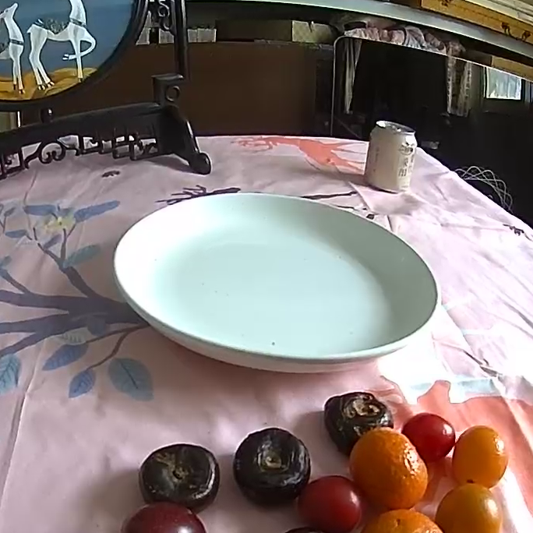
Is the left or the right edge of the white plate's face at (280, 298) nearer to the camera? left
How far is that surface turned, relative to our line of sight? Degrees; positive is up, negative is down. 57
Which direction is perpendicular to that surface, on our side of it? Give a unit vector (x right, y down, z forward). x=0.09, y=-0.86, z=-0.50
